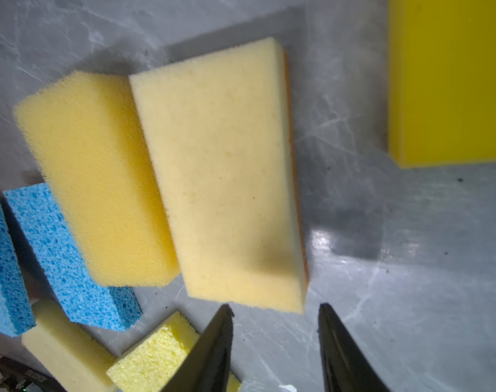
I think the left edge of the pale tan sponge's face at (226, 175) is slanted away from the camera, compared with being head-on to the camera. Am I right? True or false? true
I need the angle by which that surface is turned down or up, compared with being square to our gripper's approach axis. 8° up
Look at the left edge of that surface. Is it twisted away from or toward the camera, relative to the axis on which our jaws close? away
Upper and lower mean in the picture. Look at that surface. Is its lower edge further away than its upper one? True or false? true
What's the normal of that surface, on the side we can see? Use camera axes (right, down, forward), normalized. (-0.40, 0.33, -0.85)
